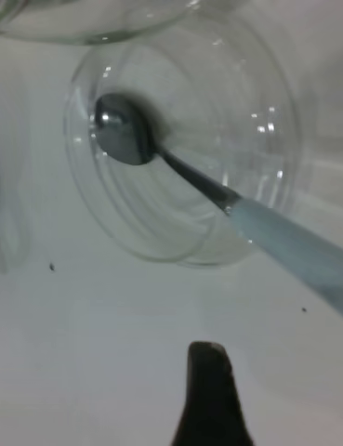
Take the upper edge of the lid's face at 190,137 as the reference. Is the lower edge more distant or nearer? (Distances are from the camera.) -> more distant
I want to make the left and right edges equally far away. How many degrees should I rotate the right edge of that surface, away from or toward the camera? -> turn it 41° away from the camera
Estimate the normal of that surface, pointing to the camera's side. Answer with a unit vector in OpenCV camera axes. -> x=-0.67, y=0.31, z=-0.67
